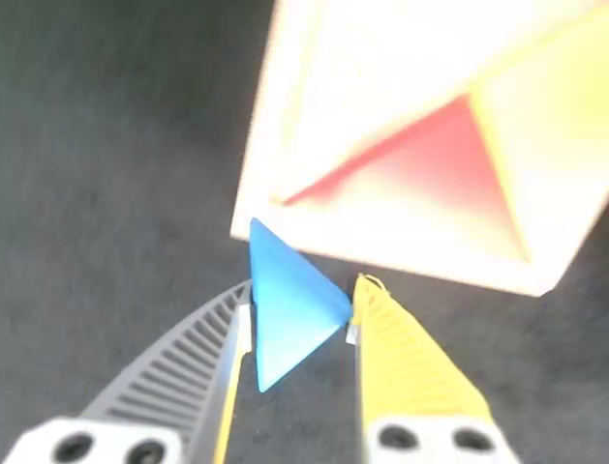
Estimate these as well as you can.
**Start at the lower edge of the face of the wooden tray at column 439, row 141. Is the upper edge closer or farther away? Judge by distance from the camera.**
Closer.

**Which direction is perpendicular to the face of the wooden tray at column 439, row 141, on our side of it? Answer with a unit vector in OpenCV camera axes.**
[0.04, 0.45, -0.89]

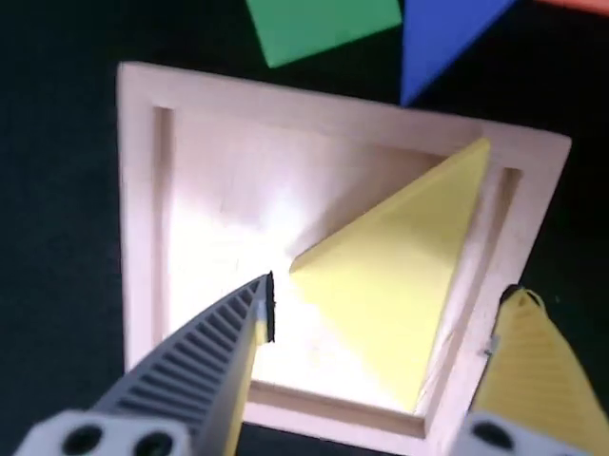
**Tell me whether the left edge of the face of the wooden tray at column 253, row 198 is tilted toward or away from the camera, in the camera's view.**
Away.

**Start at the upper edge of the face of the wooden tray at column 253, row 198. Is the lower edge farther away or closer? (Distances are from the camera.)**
Farther away.

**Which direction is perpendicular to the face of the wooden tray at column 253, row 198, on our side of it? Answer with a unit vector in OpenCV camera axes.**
[-0.09, 0.40, -0.91]

